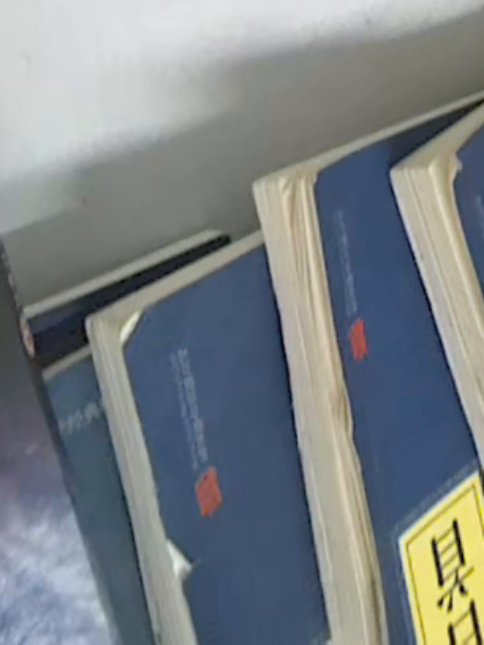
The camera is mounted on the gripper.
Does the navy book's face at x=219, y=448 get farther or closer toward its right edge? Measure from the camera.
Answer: farther
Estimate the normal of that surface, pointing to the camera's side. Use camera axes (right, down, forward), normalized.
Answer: [0.47, 0.07, -0.88]
